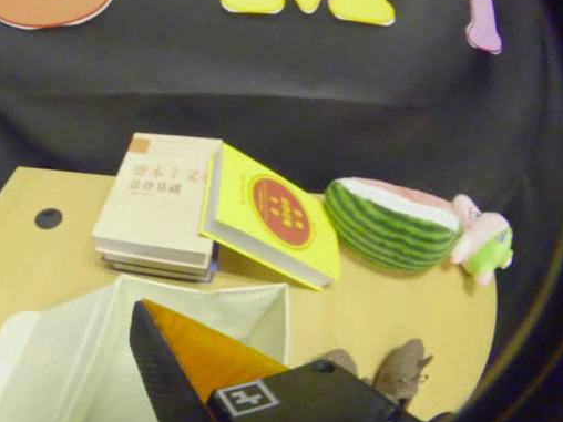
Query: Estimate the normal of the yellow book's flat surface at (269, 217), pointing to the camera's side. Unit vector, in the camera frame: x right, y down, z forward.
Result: x=0.70, y=-0.51, z=-0.50
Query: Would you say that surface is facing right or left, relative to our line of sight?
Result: Right
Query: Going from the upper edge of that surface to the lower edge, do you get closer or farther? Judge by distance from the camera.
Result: Closer
